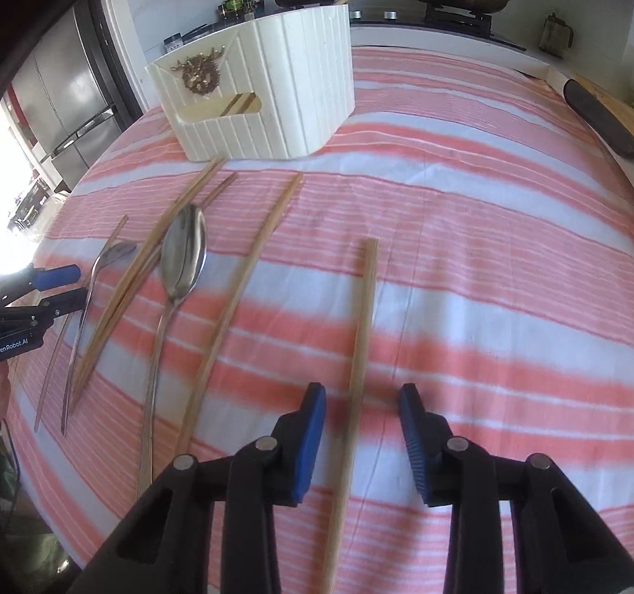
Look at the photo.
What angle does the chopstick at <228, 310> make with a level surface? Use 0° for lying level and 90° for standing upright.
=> 0°
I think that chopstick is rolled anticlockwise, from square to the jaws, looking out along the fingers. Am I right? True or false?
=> false
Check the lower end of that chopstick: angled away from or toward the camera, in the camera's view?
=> toward the camera
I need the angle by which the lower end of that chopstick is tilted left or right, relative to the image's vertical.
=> 23° left
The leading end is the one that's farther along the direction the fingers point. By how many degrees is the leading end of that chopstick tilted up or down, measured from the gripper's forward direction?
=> 53° up
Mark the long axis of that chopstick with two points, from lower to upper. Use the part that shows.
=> <180, 457> and <300, 172>
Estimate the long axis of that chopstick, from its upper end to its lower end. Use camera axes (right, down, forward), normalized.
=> [-0.31, 0.87, -0.39]
